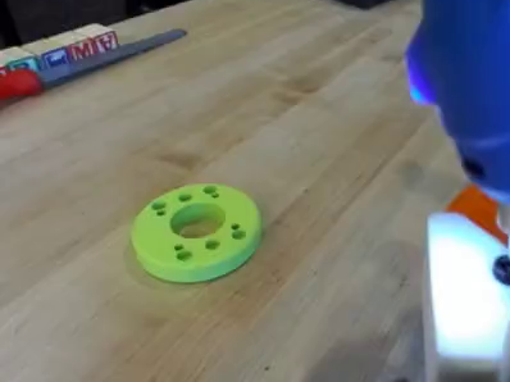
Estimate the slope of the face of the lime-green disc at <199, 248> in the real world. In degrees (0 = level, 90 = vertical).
1 degree.
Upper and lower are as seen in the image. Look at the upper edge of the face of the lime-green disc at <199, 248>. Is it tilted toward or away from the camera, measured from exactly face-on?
Away from the camera.
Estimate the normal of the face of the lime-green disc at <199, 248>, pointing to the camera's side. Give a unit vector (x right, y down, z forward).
(-0.06, -0.75, -0.66)
